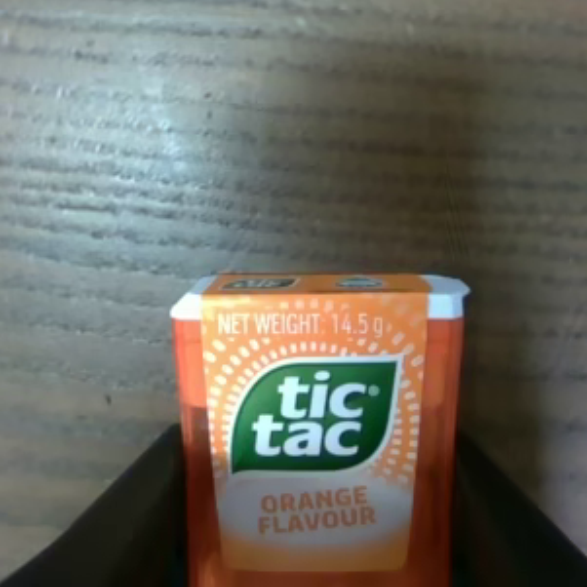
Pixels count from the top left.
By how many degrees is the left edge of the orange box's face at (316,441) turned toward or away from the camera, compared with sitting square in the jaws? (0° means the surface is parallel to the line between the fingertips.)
4 deg toward the camera

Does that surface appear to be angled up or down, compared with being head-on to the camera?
Down

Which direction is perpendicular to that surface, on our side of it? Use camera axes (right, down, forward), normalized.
[-0.01, 0.20, -0.98]

